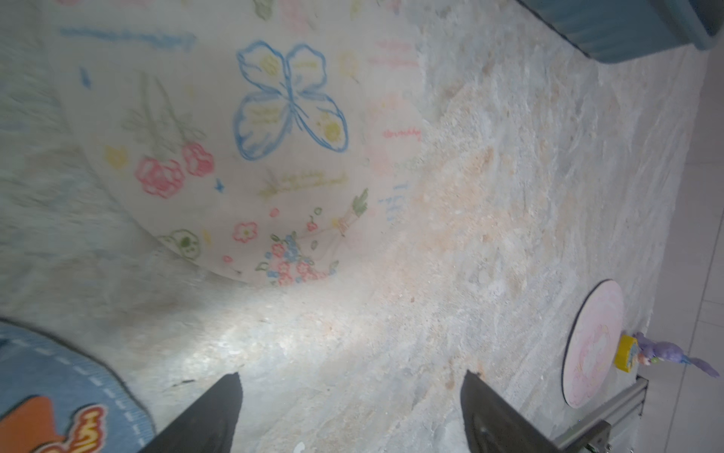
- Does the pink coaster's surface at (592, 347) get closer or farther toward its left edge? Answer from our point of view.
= closer
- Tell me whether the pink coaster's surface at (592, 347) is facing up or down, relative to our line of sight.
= down
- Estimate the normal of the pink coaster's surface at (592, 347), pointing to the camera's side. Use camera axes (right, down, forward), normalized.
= x=0.49, y=0.13, z=-0.86
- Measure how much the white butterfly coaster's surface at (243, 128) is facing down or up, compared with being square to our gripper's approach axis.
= up by 17°
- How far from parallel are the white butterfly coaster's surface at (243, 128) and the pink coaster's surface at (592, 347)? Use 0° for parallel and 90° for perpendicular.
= 1°
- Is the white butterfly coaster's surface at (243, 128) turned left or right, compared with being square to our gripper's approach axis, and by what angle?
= right by 29°
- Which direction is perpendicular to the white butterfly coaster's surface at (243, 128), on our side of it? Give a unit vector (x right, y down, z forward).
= x=0.49, y=0.13, z=-0.86
